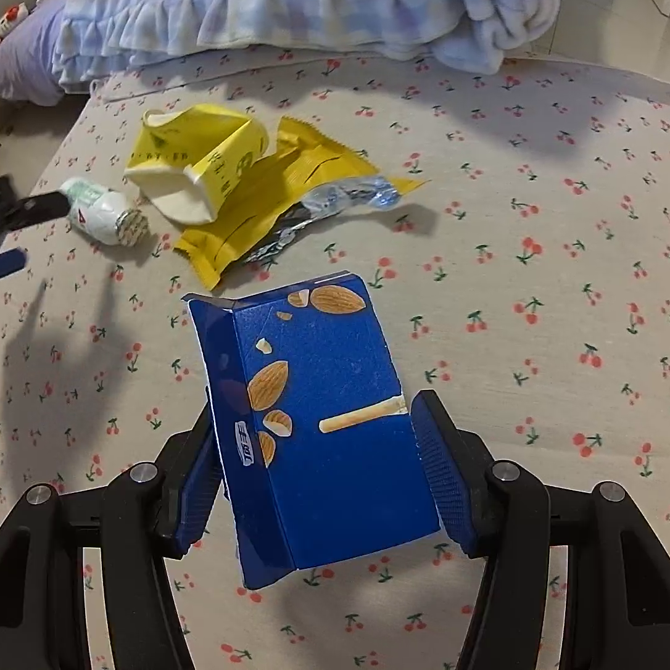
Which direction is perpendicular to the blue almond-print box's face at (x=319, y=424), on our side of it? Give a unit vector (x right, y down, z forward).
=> x=0.03, y=-0.34, z=-0.94
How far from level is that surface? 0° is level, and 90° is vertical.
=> 12°
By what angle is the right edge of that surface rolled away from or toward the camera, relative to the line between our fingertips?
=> 0°
